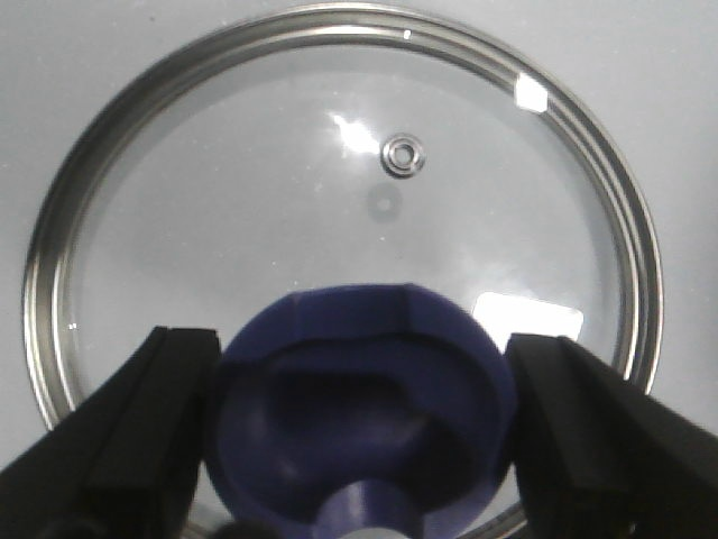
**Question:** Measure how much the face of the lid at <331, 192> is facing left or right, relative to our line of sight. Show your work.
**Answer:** Normal (right, down, forward): (0.06, 0.25, -0.97)
Result: Right by 1°.

